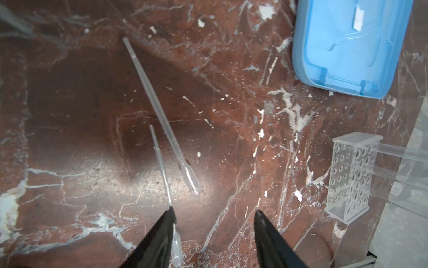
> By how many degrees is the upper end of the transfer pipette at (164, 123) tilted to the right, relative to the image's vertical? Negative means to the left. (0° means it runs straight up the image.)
-25
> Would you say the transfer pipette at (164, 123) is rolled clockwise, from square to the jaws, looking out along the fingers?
No
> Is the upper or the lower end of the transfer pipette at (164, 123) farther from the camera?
Lower
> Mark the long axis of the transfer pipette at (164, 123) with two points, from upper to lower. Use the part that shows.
(125, 37) and (197, 195)
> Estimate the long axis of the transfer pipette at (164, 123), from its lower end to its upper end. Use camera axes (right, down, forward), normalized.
(-0.33, -0.88, -0.35)
